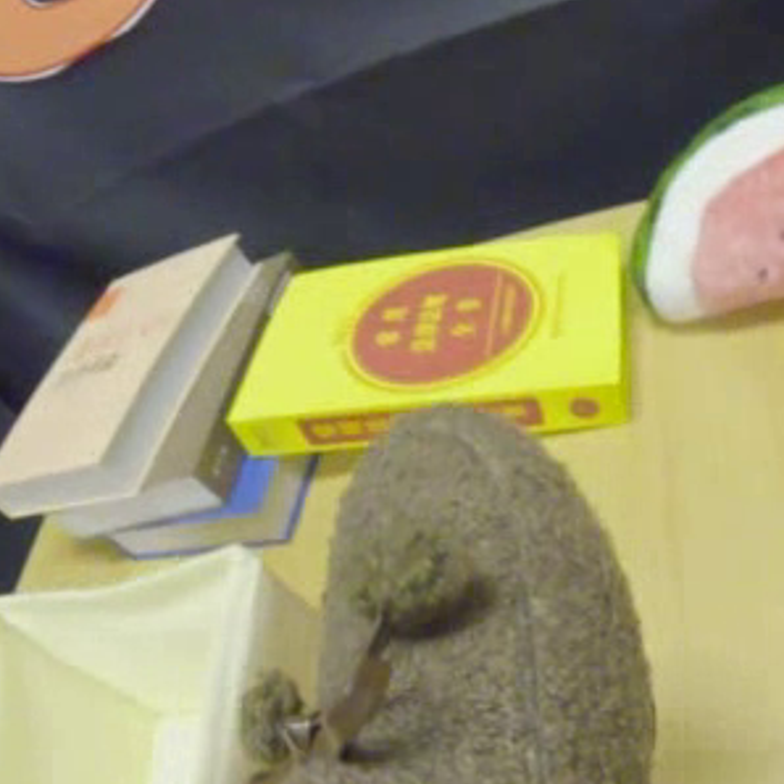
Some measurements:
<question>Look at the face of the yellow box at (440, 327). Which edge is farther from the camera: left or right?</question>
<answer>Left.</answer>
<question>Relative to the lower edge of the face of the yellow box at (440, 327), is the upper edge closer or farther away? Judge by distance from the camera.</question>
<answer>Farther away.</answer>
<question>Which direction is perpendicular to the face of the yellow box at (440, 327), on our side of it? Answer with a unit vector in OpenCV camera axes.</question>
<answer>(-0.31, -0.68, -0.66)</answer>
